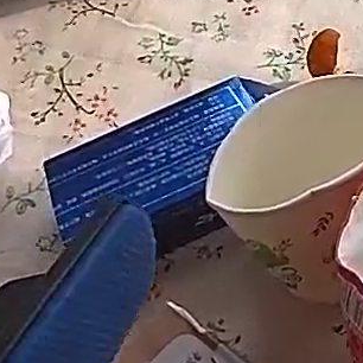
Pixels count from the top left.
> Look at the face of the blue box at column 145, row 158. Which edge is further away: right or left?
left
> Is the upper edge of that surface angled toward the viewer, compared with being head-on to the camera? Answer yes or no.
no
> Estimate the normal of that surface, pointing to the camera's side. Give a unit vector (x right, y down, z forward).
x=-0.20, y=-0.62, z=-0.76
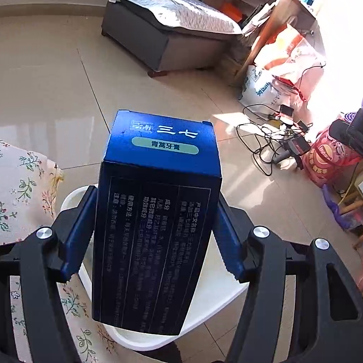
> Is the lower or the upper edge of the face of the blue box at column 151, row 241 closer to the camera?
upper
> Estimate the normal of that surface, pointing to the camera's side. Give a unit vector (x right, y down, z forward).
x=0.13, y=0.21, z=-0.97
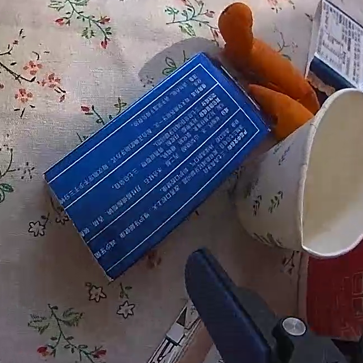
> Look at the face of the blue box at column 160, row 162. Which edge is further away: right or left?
right
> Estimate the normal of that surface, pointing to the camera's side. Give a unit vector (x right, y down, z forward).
x=0.30, y=-0.22, z=-0.93
